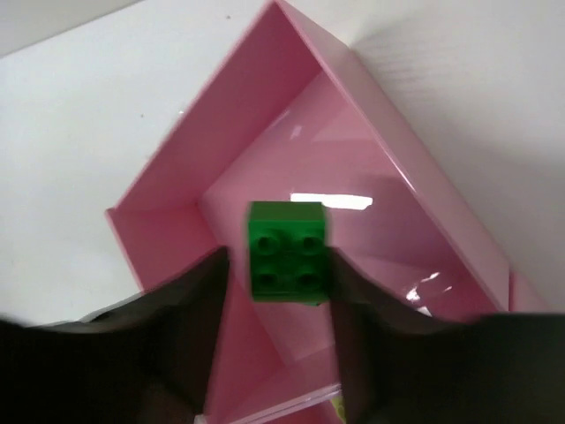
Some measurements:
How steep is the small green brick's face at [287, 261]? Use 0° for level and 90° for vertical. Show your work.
Normal (right, down, forward): (-0.11, 0.19, -0.97)
Up: (-0.56, 0.11, -0.82)
Result: 28 degrees
